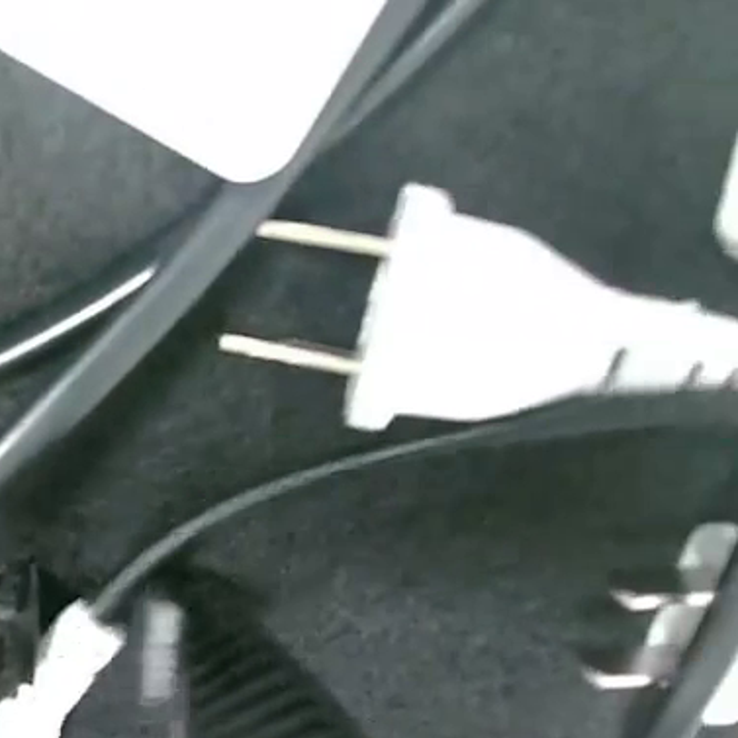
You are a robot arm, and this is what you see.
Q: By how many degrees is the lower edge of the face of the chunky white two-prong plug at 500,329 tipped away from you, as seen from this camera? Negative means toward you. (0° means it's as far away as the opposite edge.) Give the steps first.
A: Normal (right, down, forward): [0.24, 0.43, -0.87]
Result: 25
